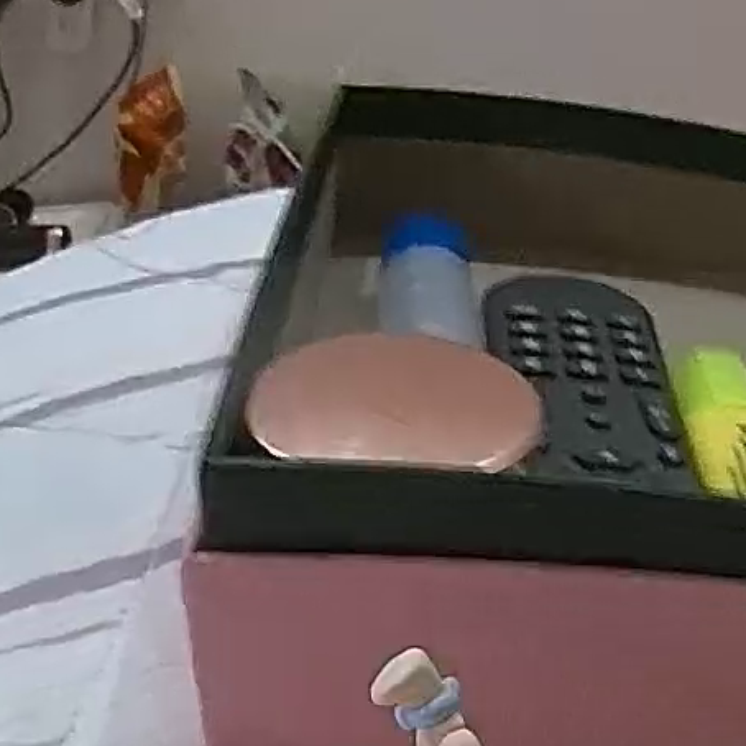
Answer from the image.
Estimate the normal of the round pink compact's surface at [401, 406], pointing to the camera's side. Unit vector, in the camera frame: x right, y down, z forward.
x=0.03, y=-0.86, z=-0.51
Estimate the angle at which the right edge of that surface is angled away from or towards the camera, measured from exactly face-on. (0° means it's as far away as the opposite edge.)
5 degrees away
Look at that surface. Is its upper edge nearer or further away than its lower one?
further away
